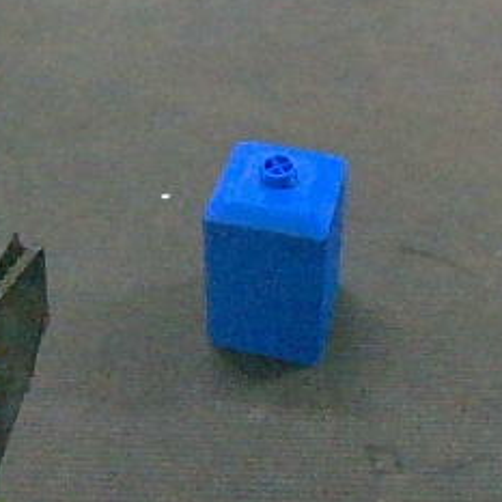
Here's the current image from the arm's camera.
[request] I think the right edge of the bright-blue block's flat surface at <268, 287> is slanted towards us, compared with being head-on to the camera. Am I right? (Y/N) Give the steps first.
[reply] Normal (right, down, forward): (-0.25, 0.68, -0.69)
Result: Y
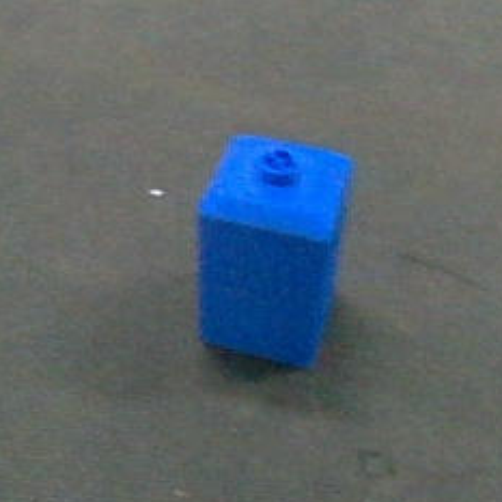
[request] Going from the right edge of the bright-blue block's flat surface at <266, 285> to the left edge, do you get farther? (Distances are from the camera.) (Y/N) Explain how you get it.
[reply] Normal (right, down, forward): (-0.26, 0.67, -0.70)
Result: Y
